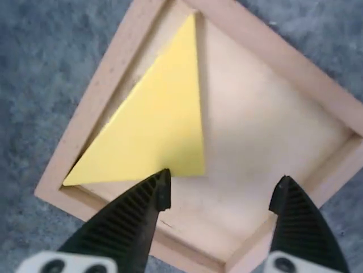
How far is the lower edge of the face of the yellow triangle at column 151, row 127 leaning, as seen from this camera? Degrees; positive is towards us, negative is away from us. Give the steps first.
Normal (right, down, forward): [-0.03, 0.35, -0.93]
Result: -19
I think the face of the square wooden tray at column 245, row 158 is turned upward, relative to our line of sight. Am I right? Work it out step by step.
Normal (right, down, forward): [-0.02, 0.37, -0.93]
Result: nope
